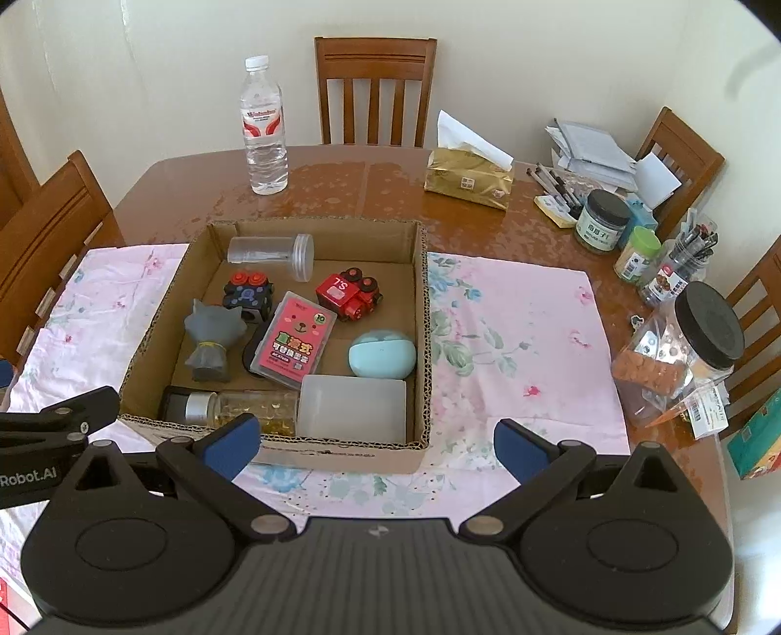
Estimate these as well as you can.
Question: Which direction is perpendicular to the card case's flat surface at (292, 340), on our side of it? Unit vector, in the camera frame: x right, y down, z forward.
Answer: [0.42, -0.46, -0.78]

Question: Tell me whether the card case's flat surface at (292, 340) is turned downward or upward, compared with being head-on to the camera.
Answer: upward

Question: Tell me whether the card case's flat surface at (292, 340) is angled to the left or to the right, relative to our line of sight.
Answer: to the right

